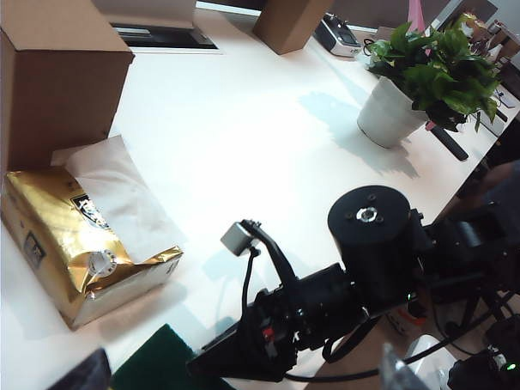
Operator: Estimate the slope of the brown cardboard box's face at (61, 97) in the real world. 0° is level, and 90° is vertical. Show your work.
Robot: Normal (right, down, forward): [0.61, 0.73, -0.30]
Up: [0.48, -0.64, -0.60]
Result: 90 degrees.
